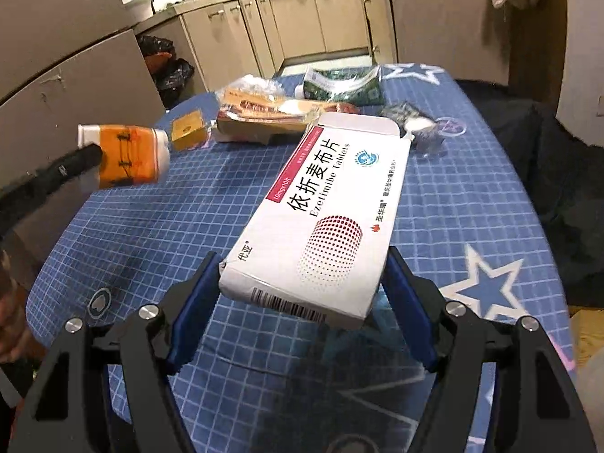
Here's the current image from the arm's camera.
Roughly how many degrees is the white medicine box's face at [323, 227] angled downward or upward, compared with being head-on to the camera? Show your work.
Normal (right, down, forward): x=-0.12, y=-0.55, z=-0.83
Result: upward by 33 deg
